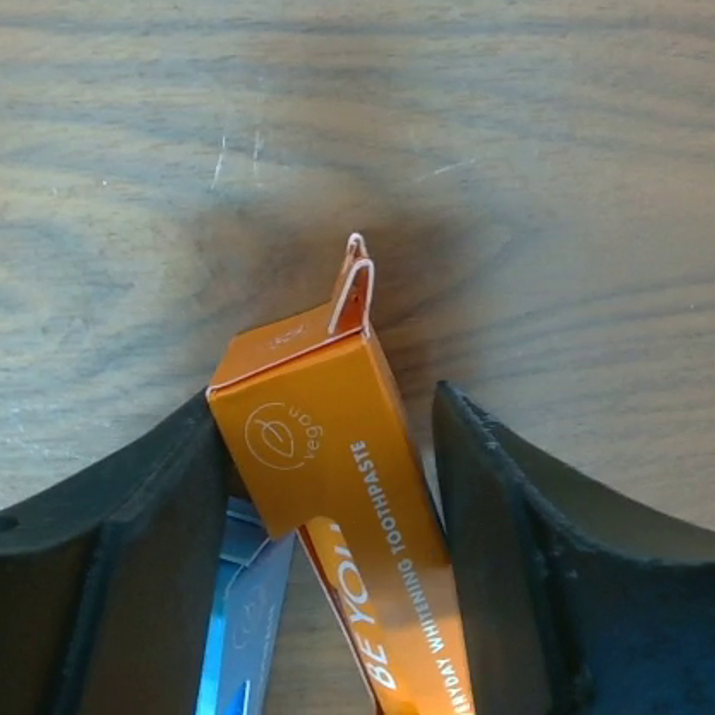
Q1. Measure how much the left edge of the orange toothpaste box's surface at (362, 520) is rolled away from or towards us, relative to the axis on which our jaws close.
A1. 0 degrees

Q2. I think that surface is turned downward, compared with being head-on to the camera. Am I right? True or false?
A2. True

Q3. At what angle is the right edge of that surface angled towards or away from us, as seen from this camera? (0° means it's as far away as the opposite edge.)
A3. Away by 2 degrees

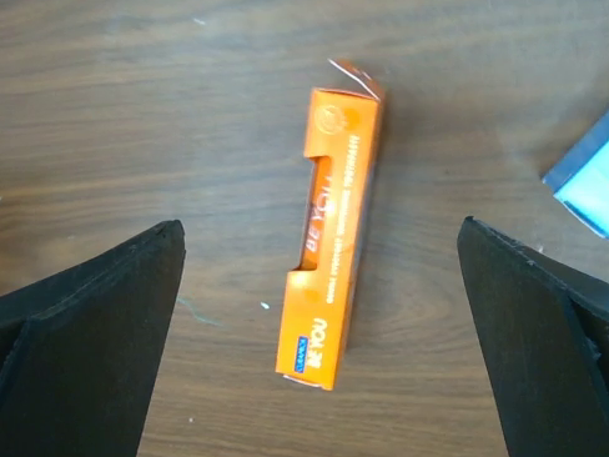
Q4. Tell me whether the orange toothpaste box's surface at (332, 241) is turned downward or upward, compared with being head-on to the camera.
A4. Down

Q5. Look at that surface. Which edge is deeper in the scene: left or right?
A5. Left

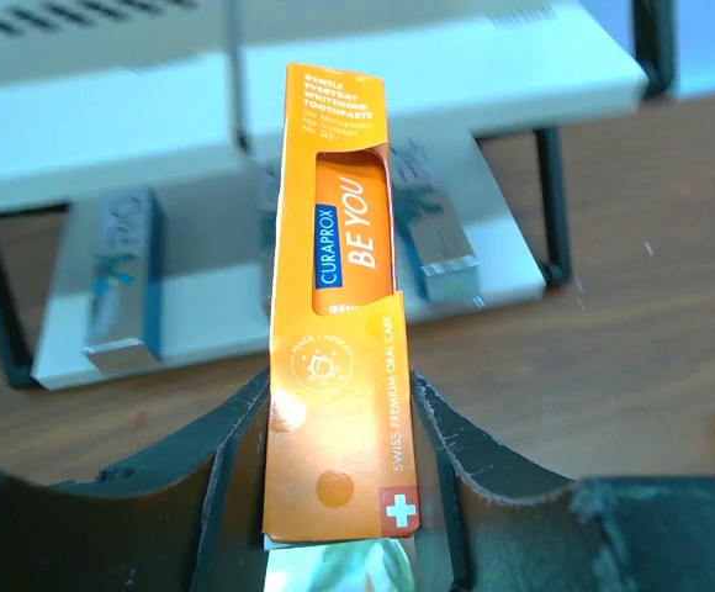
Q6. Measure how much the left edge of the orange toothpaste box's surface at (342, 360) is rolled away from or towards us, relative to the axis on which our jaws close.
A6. Towards by 7 degrees

